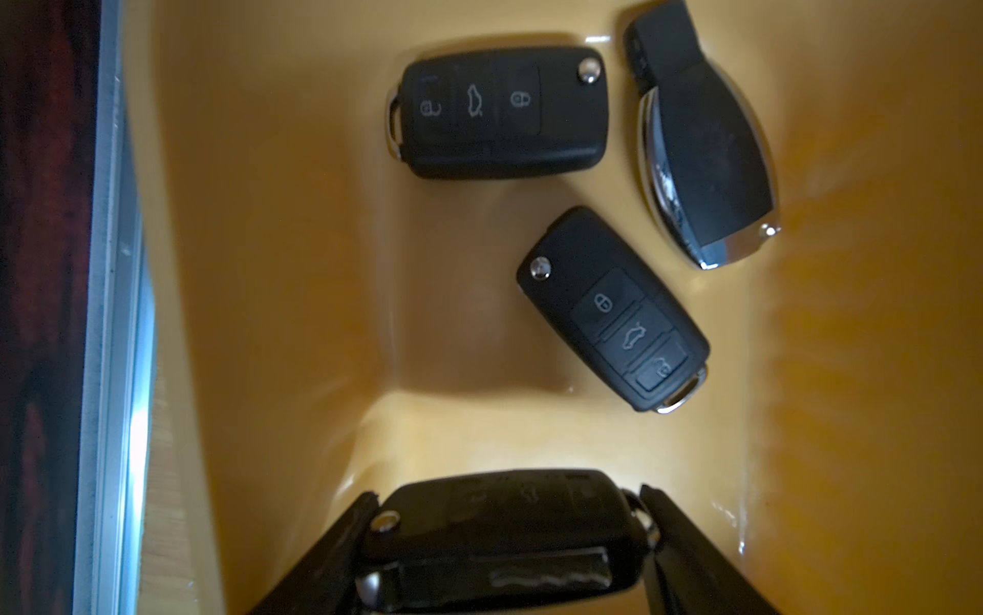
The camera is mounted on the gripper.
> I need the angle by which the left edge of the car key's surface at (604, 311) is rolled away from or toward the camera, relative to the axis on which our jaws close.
2° away
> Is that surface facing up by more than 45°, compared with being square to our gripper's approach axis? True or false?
false
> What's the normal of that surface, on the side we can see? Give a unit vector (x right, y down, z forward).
(-0.07, 0.09, -0.99)
